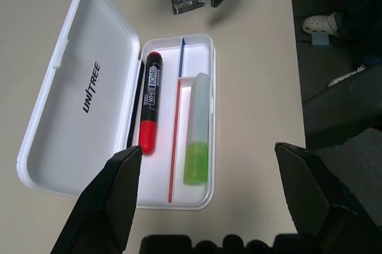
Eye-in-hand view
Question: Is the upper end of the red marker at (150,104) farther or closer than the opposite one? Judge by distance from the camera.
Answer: farther

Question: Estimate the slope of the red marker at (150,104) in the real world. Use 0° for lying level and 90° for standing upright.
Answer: 1°

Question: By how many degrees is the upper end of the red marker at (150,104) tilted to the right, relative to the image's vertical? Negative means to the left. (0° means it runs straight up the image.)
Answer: 5

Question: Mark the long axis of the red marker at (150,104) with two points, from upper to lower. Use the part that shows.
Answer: (155,52) and (146,154)

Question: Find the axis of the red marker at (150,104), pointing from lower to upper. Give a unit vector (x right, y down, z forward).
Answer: [0.01, -0.90, 0.44]

